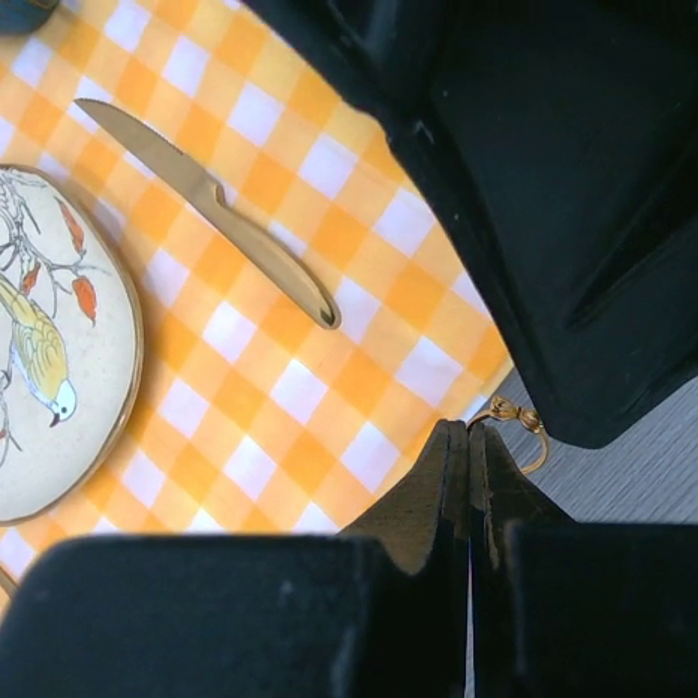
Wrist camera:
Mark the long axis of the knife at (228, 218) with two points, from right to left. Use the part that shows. (341, 321) and (87, 89)
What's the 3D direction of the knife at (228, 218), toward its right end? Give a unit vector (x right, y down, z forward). x=0.67, y=0.63, z=-0.38
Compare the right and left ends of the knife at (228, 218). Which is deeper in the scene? the left end
